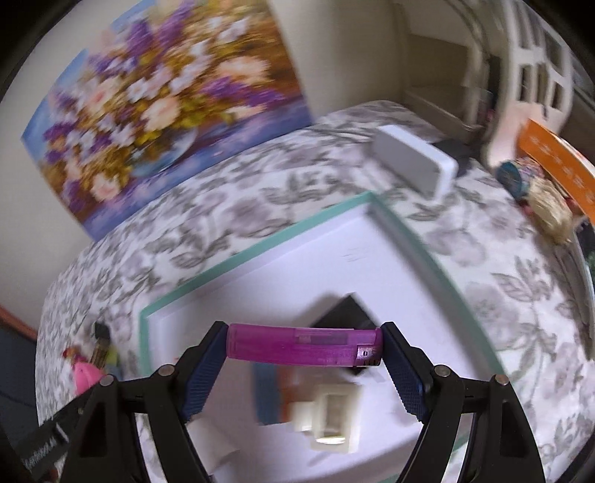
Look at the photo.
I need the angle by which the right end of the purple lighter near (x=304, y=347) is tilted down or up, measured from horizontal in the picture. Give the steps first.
Ends: right (x=382, y=349); left (x=226, y=338)
Result: 4 degrees down
